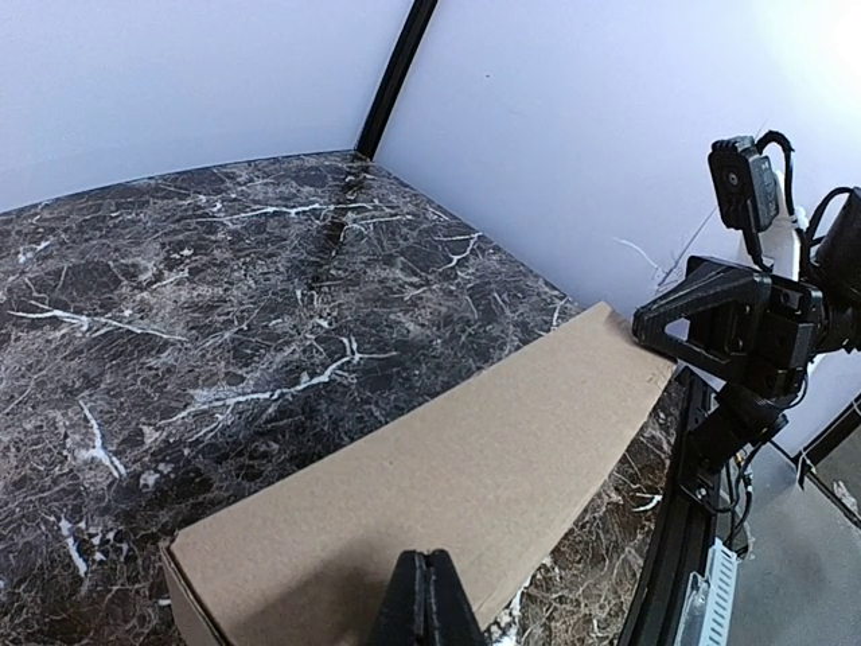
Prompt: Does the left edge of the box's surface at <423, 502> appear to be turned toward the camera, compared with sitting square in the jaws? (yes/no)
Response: yes

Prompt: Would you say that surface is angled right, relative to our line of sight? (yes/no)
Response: yes

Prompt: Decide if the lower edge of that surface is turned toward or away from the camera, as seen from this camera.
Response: toward

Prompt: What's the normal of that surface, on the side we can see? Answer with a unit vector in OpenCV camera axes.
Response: x=0.33, y=-0.77, z=-0.55

